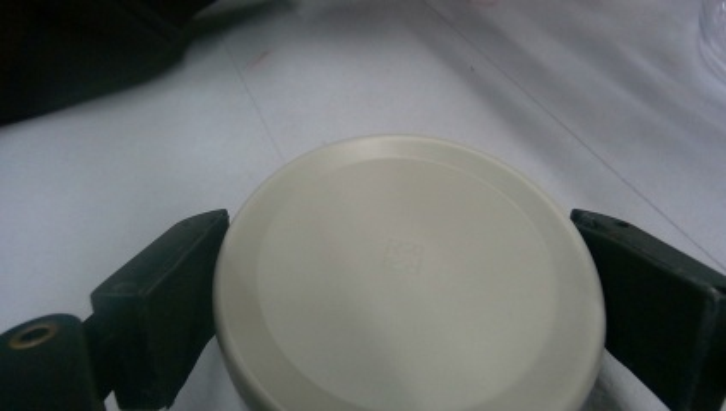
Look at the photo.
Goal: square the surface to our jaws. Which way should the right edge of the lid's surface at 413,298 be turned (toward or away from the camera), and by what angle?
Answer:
turn it away from the camera by 1 degree
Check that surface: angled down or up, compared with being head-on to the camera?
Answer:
up
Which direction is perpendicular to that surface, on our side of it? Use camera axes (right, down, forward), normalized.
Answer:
(-0.01, -0.57, -0.82)
